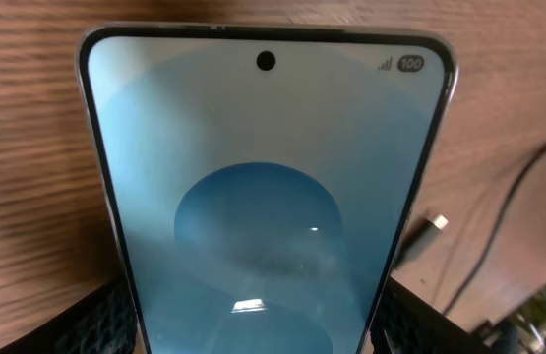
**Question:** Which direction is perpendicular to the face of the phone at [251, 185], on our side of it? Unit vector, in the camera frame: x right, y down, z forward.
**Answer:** x=0.08, y=0.49, z=-0.87

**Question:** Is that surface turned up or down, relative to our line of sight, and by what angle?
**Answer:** 31 deg down.

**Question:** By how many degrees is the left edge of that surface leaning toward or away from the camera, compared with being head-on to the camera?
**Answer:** 2 deg toward the camera.

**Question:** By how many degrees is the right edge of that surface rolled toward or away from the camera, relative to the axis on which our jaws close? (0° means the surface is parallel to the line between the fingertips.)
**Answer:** 2 deg away from the camera.

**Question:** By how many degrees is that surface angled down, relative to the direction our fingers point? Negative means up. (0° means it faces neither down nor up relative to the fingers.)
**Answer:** 3

